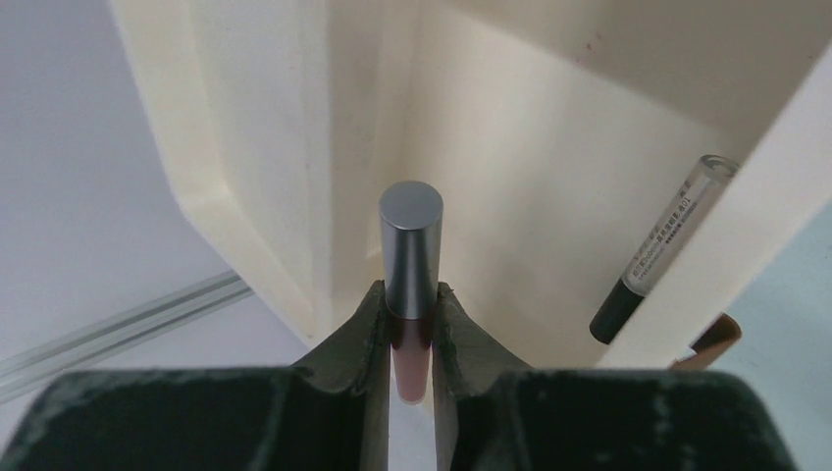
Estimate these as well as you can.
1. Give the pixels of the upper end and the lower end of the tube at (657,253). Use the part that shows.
(724,157) and (596,339)
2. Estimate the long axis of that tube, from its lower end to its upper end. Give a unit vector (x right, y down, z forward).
(0.18, -0.77, -0.61)
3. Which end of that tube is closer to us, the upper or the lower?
Upper
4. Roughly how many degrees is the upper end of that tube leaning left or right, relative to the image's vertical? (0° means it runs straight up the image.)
Right by 35°
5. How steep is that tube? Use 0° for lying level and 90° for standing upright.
6°
